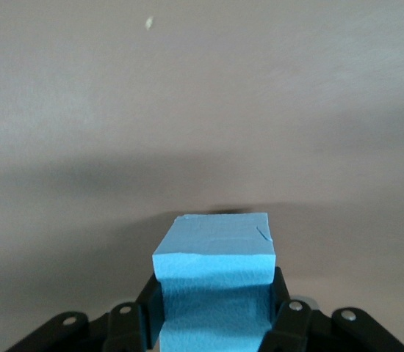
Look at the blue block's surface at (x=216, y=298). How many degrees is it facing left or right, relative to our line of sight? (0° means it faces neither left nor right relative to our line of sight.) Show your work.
Normal (right, down, forward): x=-0.13, y=0.21, z=-0.97
Result: left by 5°
